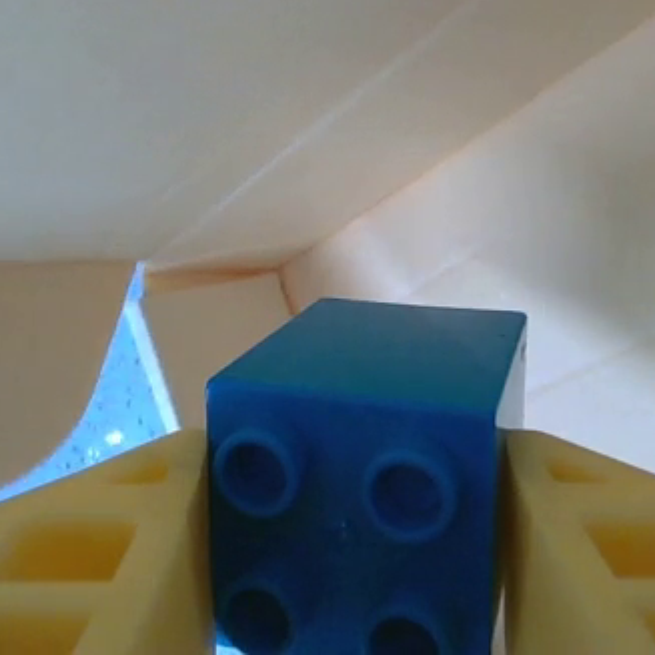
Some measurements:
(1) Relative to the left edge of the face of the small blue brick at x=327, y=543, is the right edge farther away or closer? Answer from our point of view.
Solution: closer
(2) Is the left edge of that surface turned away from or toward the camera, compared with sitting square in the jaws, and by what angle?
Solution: 13 degrees away from the camera
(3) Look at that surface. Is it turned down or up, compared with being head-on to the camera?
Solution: down
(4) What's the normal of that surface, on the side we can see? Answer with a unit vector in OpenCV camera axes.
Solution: x=-0.25, y=0.25, z=-0.94
